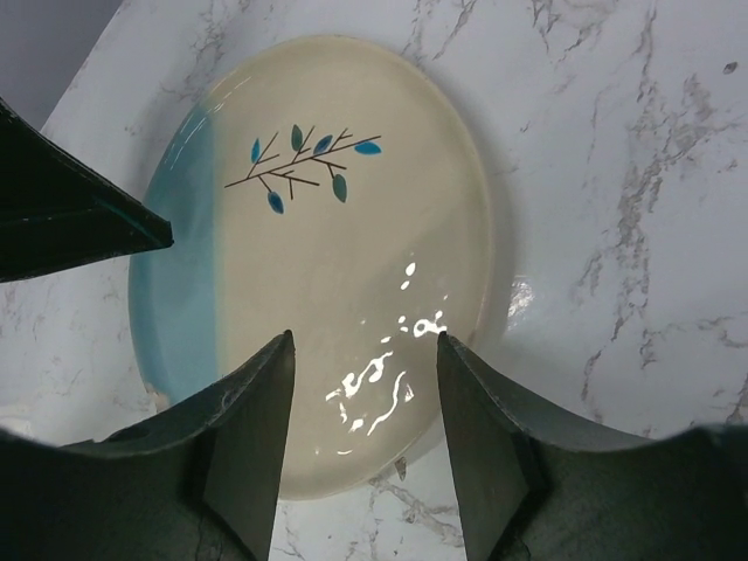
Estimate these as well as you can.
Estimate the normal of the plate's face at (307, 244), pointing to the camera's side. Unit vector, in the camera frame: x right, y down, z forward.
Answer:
[-0.48, -0.08, -0.88]
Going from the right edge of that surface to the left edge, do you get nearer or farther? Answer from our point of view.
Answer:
Farther.
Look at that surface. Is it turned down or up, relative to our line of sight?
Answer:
Up.
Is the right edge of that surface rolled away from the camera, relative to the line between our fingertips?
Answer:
No.
